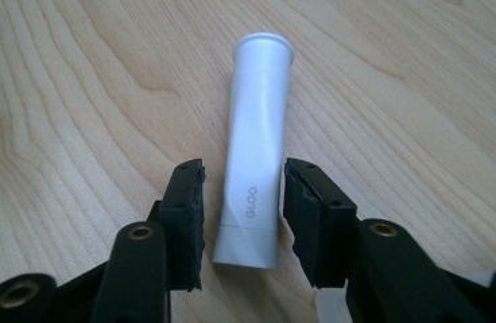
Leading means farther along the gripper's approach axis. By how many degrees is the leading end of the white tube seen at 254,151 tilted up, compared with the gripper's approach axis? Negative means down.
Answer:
54
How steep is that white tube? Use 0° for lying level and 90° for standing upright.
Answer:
3 degrees.
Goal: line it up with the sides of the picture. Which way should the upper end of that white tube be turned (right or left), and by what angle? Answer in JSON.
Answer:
{"turn": "left", "degrees": 5}
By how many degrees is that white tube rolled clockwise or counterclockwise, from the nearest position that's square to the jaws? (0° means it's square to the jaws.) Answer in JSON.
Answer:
{"direction": "clockwise", "degrees": 8}
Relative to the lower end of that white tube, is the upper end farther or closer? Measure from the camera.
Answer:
Farther.
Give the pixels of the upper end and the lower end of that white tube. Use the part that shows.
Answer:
264,33 and 244,265
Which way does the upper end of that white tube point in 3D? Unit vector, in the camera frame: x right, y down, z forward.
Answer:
x=0.09, y=-0.94, z=0.32
